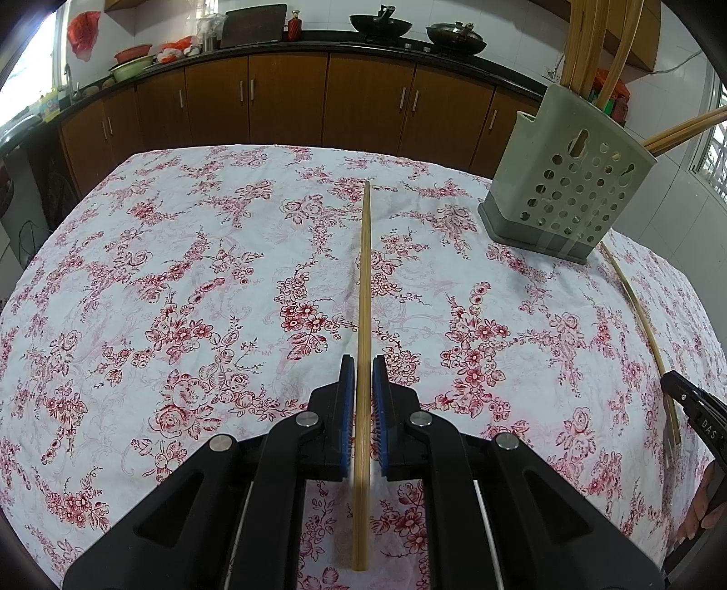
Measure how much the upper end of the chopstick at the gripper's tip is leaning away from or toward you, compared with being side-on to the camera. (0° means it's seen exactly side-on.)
away by 36°
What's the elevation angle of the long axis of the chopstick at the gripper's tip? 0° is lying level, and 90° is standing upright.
1°
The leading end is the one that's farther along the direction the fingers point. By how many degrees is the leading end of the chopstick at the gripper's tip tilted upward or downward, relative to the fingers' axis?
up by 37°
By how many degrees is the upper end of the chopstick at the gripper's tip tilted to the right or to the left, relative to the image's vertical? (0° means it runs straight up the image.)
right by 1°
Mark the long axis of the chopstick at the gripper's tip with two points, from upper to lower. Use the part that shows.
(366,181) and (359,571)
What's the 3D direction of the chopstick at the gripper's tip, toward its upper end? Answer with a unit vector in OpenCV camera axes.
[0.02, -0.79, 0.61]
